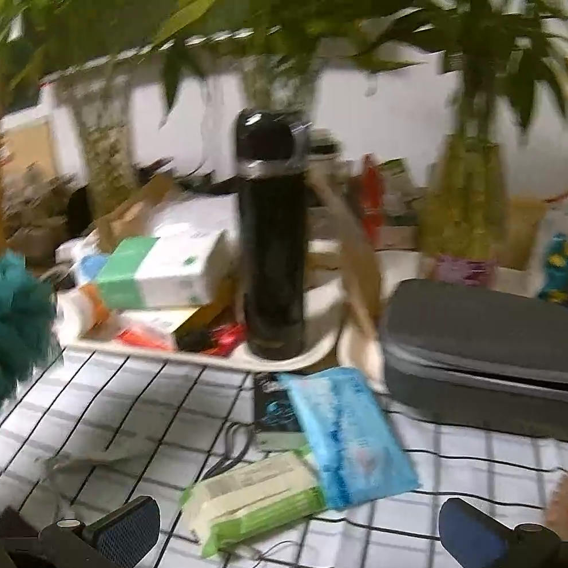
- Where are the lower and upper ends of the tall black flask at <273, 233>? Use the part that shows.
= <277, 359> and <272, 109>
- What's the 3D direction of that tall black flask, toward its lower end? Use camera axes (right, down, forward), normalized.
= [0.01, 0.87, 0.50]
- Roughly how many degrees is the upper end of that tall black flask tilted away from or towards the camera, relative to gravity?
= Towards the camera by 1°
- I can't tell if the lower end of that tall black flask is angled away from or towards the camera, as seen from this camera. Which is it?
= Away from the camera
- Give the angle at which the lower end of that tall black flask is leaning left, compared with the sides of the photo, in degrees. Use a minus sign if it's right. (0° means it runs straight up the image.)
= -1
